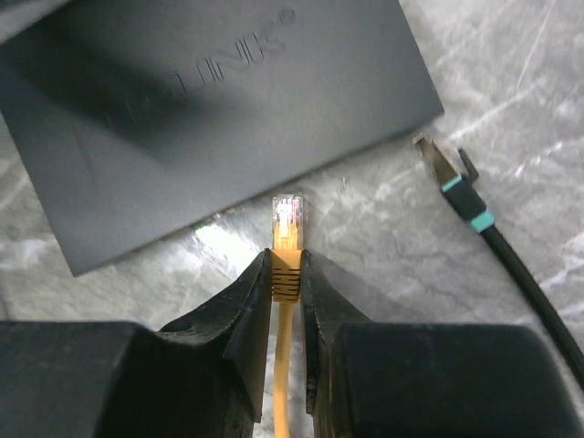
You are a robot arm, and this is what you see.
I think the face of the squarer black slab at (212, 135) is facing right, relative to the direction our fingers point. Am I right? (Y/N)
N
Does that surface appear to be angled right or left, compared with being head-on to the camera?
left
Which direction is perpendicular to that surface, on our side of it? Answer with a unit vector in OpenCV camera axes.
[-0.14, 0.17, -0.98]
